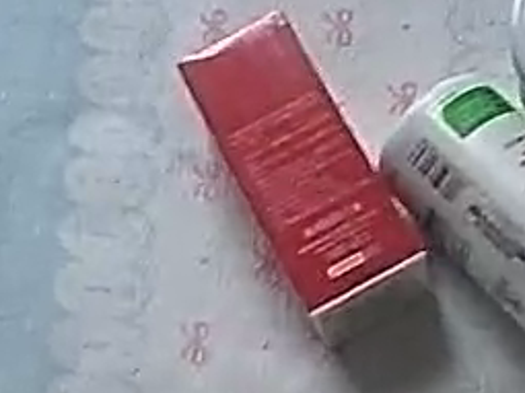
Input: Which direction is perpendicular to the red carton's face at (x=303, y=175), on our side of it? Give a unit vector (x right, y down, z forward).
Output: x=-0.21, y=-0.35, z=-0.91
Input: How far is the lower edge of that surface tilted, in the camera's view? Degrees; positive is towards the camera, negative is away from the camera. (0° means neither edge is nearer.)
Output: 22
